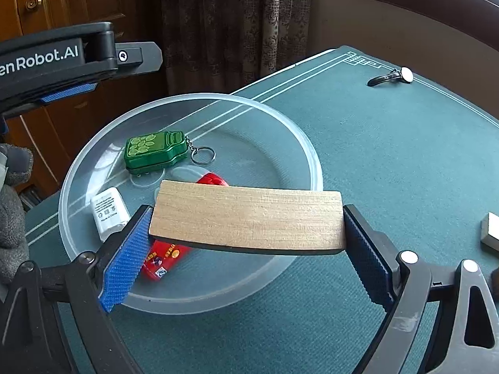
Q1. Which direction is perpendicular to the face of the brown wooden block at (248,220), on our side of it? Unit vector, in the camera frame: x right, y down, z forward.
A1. (0.01, -0.49, -0.87)

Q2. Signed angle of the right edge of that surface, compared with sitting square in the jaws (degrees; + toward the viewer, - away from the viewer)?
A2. 0

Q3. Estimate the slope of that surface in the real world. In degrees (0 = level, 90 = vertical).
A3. 9°.

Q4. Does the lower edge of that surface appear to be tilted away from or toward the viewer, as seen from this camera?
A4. Toward the viewer.

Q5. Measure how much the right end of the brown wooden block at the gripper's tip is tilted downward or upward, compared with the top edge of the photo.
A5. Downward by 5°.

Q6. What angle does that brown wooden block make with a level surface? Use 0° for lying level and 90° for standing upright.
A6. 2°.

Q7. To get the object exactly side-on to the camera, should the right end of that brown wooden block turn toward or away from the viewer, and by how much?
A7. Turn it away from the viewer by 2°.

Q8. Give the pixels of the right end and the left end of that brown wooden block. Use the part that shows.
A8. (346,224) and (152,208)

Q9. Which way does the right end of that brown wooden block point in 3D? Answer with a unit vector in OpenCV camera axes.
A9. (1.00, 0.08, -0.03)

